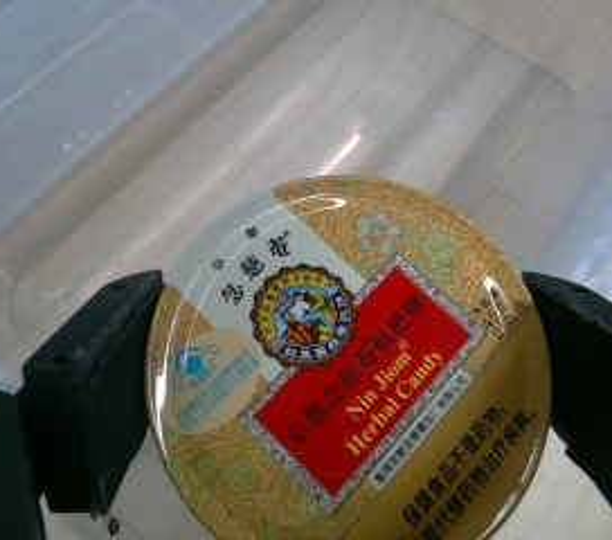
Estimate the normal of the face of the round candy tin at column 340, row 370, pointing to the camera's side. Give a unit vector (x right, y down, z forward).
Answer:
x=0.05, y=-0.22, z=-0.98
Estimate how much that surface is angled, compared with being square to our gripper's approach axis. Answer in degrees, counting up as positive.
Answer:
30
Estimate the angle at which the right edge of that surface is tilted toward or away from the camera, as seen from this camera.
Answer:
Away by 7°.
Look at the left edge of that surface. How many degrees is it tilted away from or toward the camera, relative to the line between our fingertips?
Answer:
Toward by 2°.
